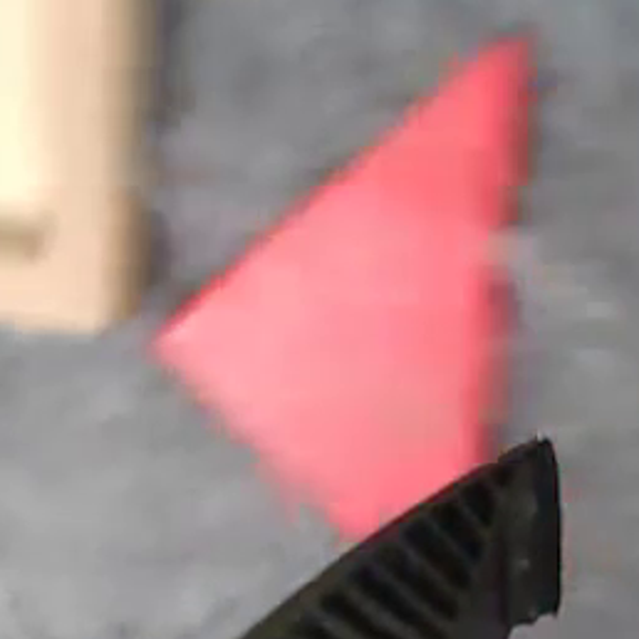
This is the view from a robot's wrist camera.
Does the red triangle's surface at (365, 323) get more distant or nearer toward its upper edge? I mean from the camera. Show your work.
Normal (right, down, forward): x=-0.27, y=0.32, z=-0.91
Result: Nearer.
